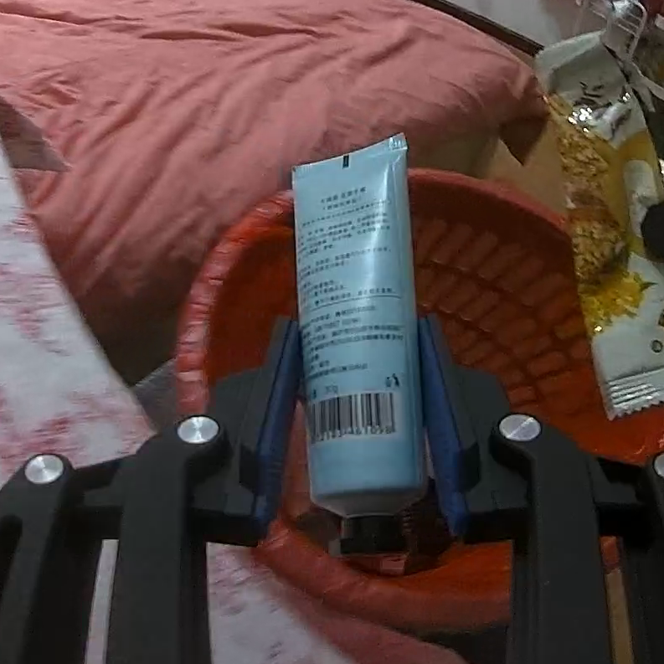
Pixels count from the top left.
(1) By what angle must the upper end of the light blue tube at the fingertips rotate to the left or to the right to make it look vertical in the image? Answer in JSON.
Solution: {"turn": "right", "degrees": 1}
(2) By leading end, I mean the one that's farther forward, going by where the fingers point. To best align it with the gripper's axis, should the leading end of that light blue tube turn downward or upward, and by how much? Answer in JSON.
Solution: {"turn": "down", "degrees": 41}
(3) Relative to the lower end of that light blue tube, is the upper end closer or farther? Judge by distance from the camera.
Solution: Farther
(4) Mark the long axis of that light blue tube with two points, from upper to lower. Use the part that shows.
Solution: (354, 135) and (357, 516)
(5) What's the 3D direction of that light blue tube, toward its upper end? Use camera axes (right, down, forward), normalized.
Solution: [0.01, -0.94, 0.35]
